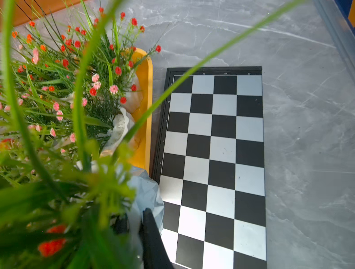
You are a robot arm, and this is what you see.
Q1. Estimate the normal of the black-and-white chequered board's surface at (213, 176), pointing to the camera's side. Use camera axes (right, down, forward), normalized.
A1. [-0.01, -0.27, -0.96]

